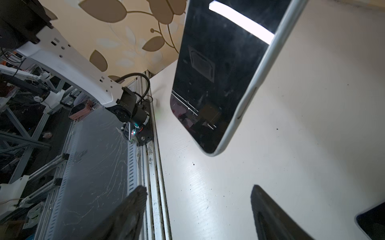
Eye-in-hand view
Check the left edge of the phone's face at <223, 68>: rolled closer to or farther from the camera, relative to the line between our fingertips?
Farther from the camera
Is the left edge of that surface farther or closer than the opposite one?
Farther
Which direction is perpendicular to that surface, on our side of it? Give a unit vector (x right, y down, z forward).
(-0.78, 0.15, -0.60)
